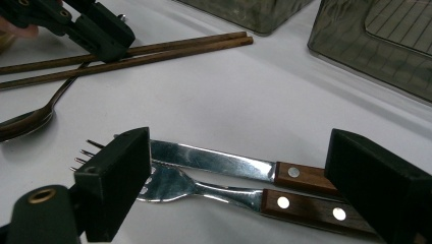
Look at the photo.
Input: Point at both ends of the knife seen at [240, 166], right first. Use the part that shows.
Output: [342, 185] and [149, 148]
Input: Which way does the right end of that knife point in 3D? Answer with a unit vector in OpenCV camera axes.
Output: [0.96, 0.14, -0.25]
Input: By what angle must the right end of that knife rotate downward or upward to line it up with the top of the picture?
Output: turn it up by 11°
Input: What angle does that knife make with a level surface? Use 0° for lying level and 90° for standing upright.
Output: 3°
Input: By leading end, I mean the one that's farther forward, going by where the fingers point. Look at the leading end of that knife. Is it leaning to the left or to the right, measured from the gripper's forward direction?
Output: left
